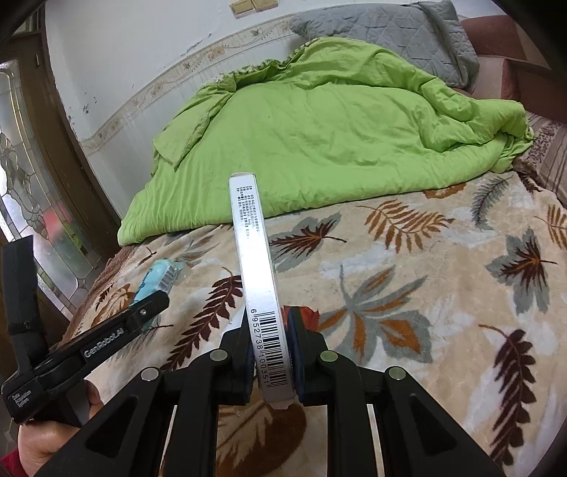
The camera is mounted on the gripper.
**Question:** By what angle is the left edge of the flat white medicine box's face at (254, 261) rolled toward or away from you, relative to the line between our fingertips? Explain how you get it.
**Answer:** Normal (right, down, forward): x=0.01, y=-0.34, z=-0.94
Line between the fingertips: x=1.00, y=0.01, z=0.06
Result: Away by 3 degrees.

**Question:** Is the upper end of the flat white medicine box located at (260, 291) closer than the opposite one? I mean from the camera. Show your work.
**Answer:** Ends: upper (241, 172); lower (281, 409)
Axis, lower to upper (right, down, forward): x=-0.19, y=-0.93, z=0.31
Result: No.

